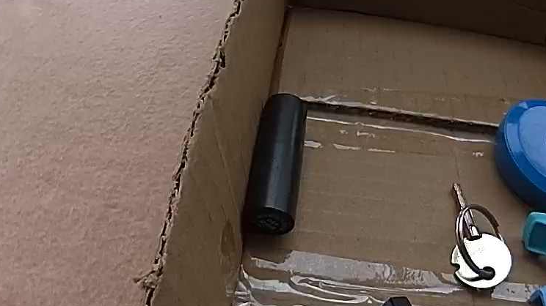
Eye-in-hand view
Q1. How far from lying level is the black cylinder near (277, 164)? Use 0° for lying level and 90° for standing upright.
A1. 0°

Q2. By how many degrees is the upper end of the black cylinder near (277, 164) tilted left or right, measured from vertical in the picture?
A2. 9° right

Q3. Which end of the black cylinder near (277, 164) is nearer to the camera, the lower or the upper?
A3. the lower end

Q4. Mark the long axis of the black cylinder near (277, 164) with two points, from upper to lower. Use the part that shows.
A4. (289, 93) and (265, 234)

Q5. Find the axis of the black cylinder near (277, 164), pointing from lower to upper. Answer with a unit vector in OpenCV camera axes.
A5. [0.13, -0.76, 0.63]

